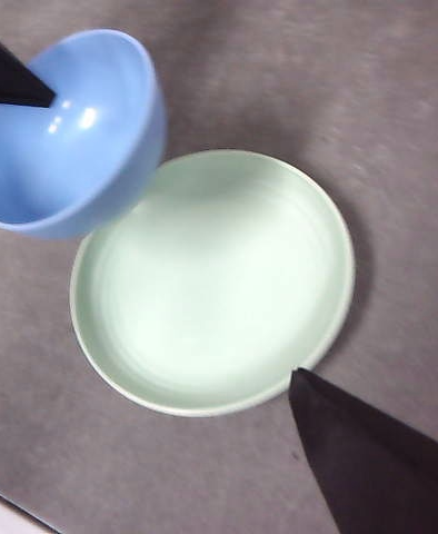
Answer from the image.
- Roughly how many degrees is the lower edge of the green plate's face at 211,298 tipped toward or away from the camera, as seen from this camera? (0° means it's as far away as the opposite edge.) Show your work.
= Normal (right, down, forward): x=-0.20, y=-0.39, z=-0.90
Result: 20 deg toward
